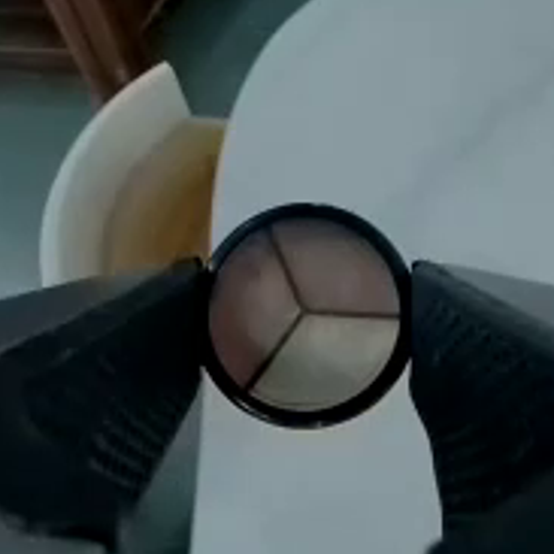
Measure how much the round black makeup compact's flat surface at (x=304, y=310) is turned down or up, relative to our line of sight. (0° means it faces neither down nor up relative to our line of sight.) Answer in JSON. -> {"direction": "none", "degrees": 0}
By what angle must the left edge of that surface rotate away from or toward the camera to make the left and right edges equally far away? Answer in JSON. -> {"turn": "away", "degrees": 4}
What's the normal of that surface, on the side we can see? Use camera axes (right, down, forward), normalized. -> x=0.01, y=-0.07, z=-1.00
